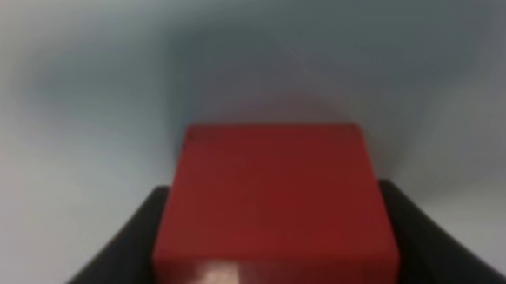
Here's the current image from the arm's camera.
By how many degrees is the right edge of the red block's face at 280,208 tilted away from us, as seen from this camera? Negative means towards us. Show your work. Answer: Normal (right, down, forward): (-0.03, -0.74, -0.67)
Result: 0
